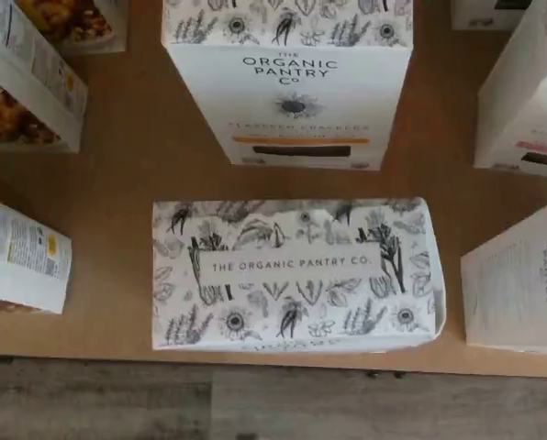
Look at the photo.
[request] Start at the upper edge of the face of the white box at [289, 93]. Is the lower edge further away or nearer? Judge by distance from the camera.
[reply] further away
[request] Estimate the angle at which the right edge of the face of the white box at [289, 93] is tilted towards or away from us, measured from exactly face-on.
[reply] 6° towards us
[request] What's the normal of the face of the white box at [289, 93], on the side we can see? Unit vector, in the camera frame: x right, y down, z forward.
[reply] (-0.05, 0.97, -0.24)
